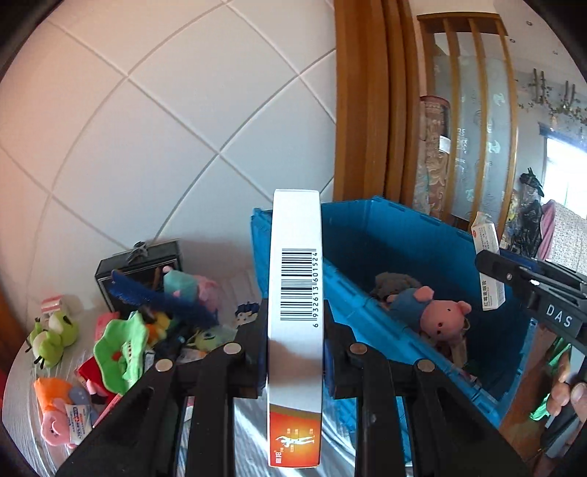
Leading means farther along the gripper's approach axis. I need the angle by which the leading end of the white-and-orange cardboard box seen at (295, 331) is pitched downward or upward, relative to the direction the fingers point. 54 degrees up
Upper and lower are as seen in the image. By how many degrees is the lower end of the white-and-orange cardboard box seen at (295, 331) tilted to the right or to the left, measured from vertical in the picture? 0 degrees
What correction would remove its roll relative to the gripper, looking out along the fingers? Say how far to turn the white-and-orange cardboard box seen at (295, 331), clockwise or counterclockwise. Turn it 1 degree CCW
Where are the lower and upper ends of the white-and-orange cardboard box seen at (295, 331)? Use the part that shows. (293, 467) and (296, 190)
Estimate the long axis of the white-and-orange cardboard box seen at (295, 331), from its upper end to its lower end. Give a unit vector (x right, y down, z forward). x=-0.01, y=0.92, z=-0.39
